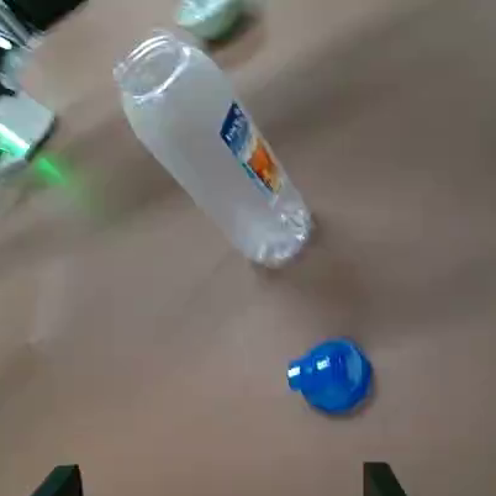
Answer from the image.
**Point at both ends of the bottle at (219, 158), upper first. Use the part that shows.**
(135, 48) and (293, 255)

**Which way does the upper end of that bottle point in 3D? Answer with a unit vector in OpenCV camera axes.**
x=-0.49, y=-0.57, z=-0.66

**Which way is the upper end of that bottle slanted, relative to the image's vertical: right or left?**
Left

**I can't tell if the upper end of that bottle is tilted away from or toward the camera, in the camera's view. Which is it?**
Toward

